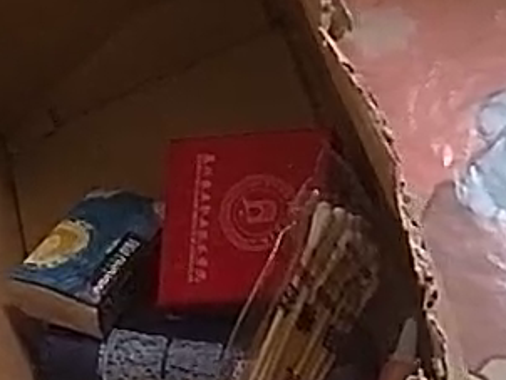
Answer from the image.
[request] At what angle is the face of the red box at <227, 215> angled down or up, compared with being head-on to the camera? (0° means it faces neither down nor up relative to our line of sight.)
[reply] 23 degrees up.
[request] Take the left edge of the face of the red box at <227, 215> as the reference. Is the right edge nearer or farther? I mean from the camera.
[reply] Nearer.
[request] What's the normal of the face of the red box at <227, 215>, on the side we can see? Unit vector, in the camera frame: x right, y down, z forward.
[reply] x=-0.32, y=-0.39, z=-0.86
